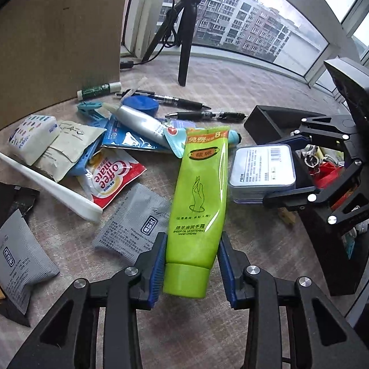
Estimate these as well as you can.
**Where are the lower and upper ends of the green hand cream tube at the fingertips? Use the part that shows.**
<184, 296> and <210, 123>

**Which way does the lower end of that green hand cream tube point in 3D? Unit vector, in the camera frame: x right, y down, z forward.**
[-0.17, 0.78, -0.60]

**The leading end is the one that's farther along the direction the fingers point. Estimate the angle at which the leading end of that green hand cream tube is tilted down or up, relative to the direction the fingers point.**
Up by 39 degrees

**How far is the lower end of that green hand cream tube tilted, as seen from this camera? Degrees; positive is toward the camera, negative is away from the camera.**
39

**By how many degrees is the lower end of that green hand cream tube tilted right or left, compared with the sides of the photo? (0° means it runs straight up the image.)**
Left by 9 degrees

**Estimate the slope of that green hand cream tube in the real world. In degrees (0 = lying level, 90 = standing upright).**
7 degrees

